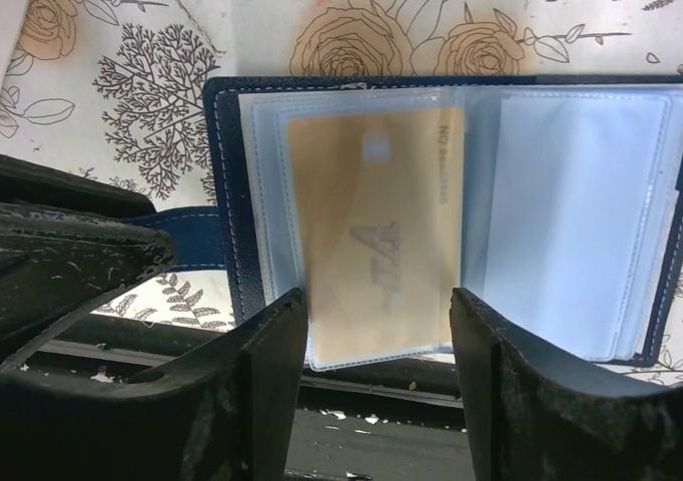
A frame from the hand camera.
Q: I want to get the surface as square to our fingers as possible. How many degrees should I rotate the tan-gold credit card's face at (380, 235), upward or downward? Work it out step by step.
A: Normal (right, down, forward): (0.05, 0.37, -0.93)
Fingers: (0.06, -0.76, 0.65)
Result: turn it 28° down
